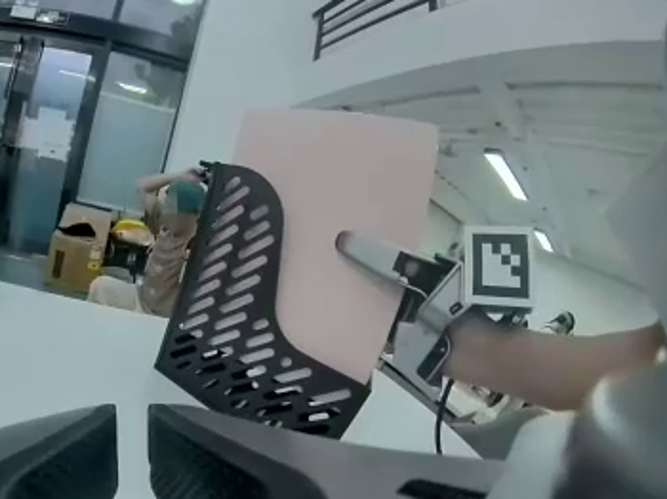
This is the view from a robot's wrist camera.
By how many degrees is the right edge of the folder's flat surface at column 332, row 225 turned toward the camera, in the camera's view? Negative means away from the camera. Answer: 6
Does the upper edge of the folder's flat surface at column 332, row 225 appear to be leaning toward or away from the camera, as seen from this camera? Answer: away
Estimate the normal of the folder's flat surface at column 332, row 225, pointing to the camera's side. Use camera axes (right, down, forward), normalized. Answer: x=-0.10, y=-0.14, z=-0.99
